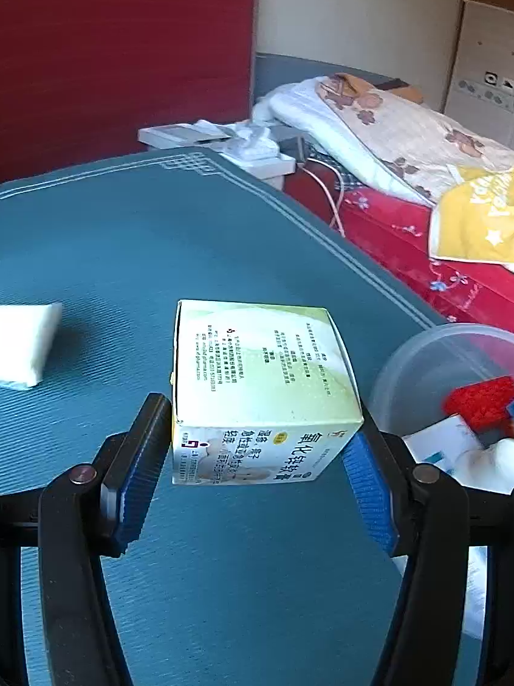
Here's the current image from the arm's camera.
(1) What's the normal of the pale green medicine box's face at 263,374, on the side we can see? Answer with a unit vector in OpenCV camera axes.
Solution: x=0.16, y=-0.62, z=-0.77
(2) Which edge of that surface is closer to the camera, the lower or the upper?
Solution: the lower edge
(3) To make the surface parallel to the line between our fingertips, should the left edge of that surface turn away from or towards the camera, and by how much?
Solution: turn it away from the camera by 7 degrees
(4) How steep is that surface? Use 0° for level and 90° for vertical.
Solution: 4 degrees
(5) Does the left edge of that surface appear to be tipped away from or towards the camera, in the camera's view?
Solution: towards the camera
